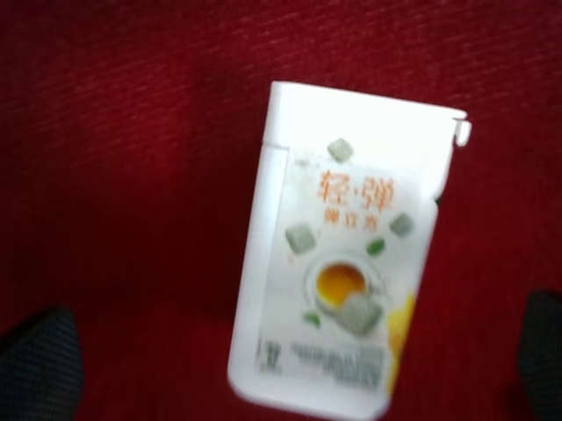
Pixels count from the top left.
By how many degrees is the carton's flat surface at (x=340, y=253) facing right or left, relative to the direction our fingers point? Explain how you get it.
Normal (right, down, forward): x=-0.09, y=0.22, z=-0.97
Fingers: x=-0.01, y=-0.40, z=0.92
Result: 5° left

